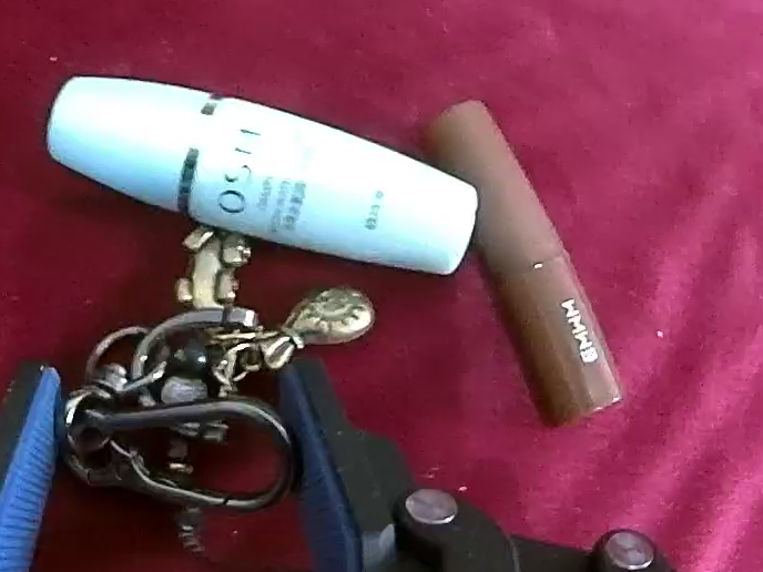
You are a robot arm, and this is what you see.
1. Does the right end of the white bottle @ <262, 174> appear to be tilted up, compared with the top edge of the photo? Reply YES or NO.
NO
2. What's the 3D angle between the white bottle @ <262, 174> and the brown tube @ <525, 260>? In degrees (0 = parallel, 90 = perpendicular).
57 degrees.
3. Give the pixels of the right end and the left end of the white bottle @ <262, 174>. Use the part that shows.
<473, 236> and <49, 115>
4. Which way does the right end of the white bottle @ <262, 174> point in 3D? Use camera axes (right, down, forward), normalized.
[0.95, 0.28, 0.16]
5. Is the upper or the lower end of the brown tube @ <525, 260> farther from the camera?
The upper end.
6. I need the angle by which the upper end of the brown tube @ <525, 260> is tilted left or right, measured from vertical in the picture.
Left by 22 degrees.
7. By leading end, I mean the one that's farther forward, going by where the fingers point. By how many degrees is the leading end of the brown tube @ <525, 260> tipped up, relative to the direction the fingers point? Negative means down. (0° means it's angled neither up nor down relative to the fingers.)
50
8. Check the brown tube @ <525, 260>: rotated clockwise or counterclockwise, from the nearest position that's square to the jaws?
Counterclockwise.
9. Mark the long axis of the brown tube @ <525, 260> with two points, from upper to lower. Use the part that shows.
<456, 104> and <582, 420>
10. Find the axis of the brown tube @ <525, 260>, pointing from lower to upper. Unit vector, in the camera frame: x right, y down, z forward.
[-0.33, -0.92, 0.21]
